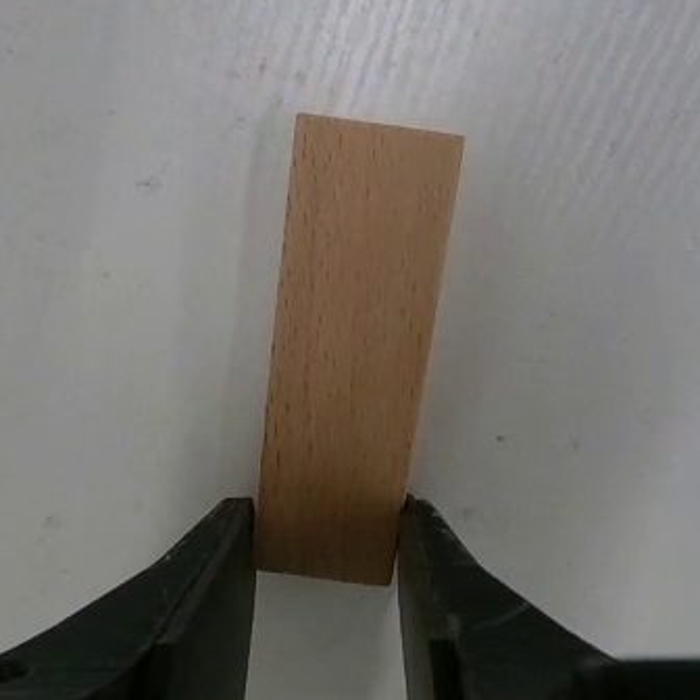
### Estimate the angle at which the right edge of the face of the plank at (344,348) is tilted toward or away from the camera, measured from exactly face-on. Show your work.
Normal (right, down, forward): [-0.05, 0.21, -0.98]
Result: 4° toward

